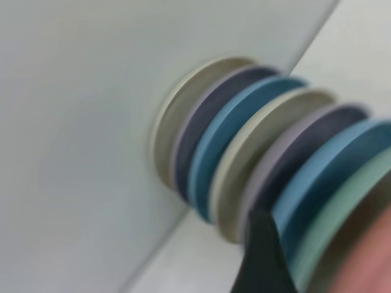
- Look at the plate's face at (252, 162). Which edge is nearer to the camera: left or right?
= left
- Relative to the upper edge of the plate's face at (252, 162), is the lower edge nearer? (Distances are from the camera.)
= no
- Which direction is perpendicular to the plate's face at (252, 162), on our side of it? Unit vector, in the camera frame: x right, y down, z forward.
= [0.63, 0.42, -0.66]
